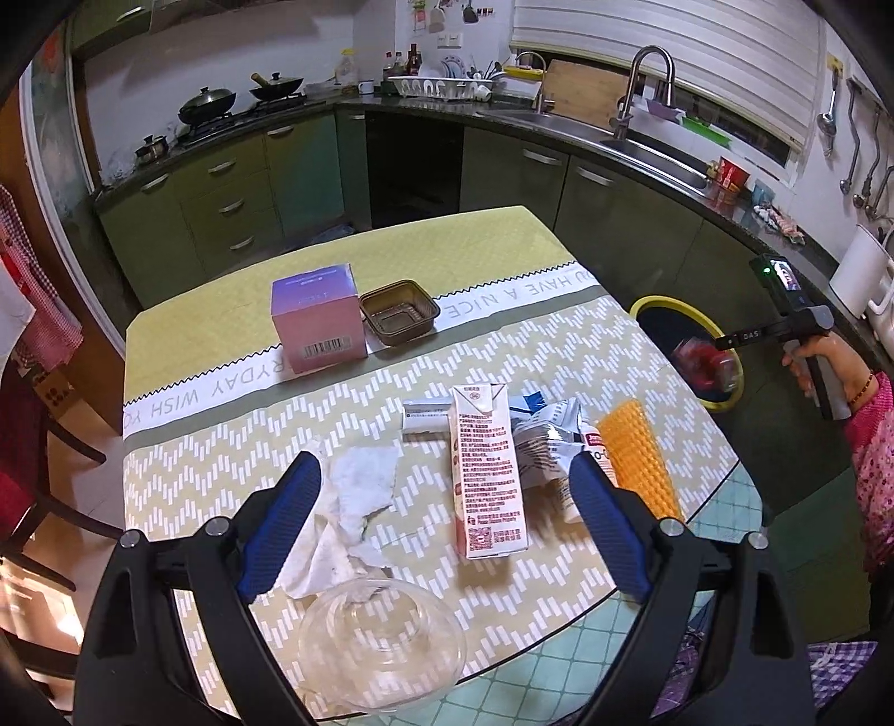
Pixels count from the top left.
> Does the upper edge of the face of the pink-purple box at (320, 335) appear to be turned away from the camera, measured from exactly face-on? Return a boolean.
False
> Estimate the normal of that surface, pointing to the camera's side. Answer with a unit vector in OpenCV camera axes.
[0.34, 0.71, -0.61]
